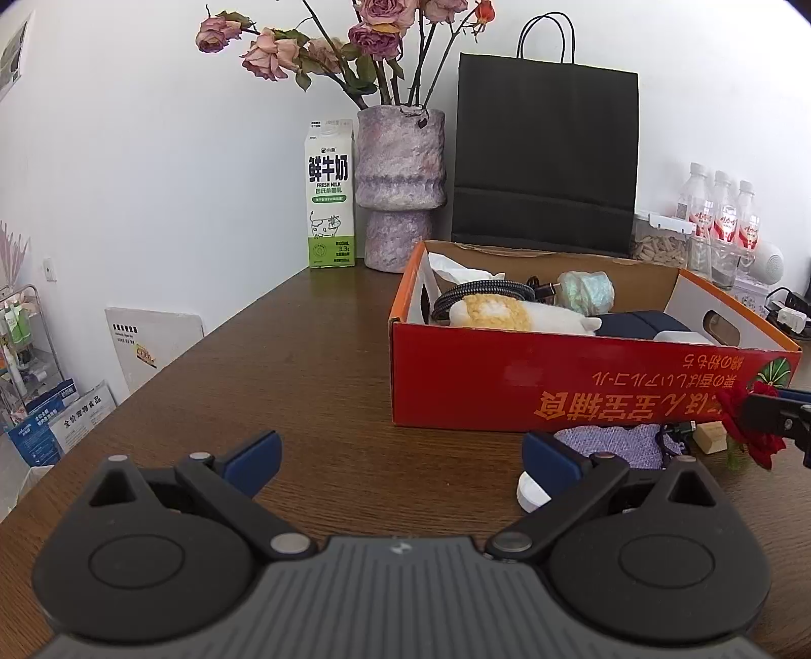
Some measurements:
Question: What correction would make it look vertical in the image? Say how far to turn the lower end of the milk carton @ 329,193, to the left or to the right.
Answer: turn it to the left by 2°

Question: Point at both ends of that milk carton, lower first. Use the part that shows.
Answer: 333,266 and 328,120

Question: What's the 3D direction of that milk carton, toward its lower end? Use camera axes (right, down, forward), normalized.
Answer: [0.00, 0.92, 0.39]

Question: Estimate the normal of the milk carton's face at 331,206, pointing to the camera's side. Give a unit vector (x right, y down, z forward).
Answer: [0.05, 0.39, -0.92]

